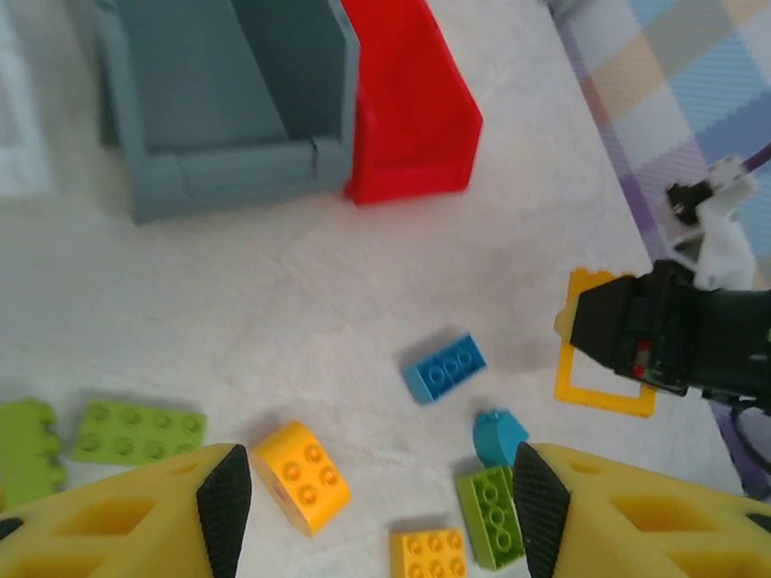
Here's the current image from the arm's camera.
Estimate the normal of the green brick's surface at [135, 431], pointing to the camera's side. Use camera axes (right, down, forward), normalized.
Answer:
(0.47, -0.34, -0.81)
